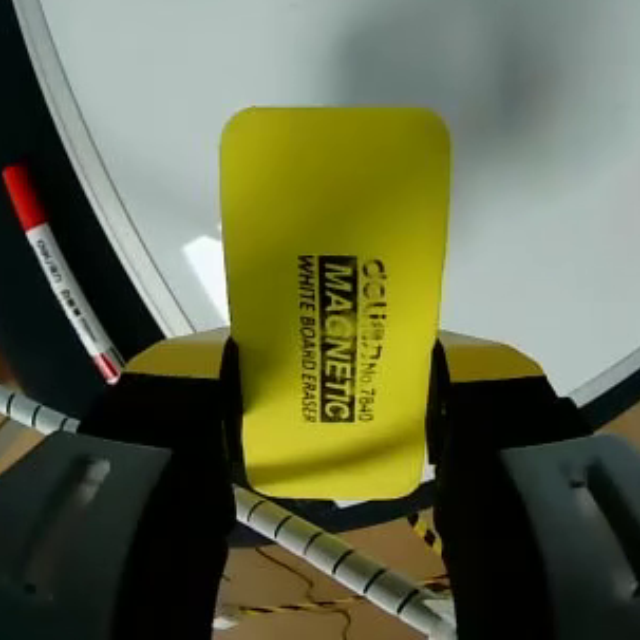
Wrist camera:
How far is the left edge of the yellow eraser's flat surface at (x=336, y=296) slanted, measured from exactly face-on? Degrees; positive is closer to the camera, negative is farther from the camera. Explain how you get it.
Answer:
Normal (right, down, forward): x=-0.06, y=0.40, z=-0.92
Result: -2
